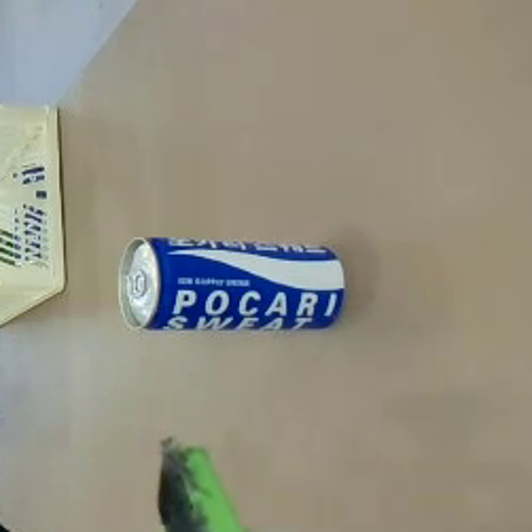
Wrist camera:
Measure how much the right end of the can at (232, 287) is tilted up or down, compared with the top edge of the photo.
down by 1°
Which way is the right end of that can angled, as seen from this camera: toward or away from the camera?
away from the camera
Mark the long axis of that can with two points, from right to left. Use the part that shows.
(344, 290) and (119, 284)
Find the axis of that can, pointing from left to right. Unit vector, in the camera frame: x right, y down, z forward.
x=0.85, y=0.03, z=0.52
